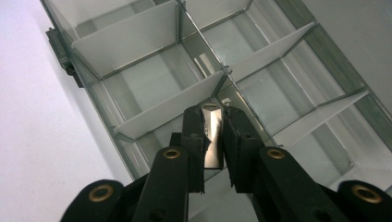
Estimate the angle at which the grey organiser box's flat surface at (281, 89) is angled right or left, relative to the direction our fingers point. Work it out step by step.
Normal (right, down, forward): [0.09, -0.24, -0.97]
Fingers: [-0.01, -0.30, 0.96]
Result: 5° right

